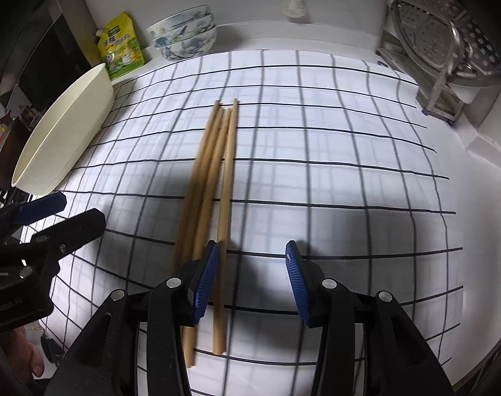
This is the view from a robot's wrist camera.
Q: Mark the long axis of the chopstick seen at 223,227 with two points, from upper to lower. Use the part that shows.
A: 237,98 and 218,354
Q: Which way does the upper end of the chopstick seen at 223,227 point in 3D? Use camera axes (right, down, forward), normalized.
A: (0.03, -0.91, 0.42)
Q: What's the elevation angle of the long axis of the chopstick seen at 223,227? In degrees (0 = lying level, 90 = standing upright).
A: 0°.
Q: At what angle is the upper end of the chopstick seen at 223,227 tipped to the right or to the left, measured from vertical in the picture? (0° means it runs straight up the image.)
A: 4° to the right.
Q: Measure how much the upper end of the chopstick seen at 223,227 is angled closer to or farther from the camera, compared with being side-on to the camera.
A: 25° farther from the camera.
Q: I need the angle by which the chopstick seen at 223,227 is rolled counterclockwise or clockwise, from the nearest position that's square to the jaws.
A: 2° clockwise.
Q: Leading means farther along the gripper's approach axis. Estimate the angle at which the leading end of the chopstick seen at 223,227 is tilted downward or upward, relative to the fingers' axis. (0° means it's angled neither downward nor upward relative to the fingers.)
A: 52° upward.
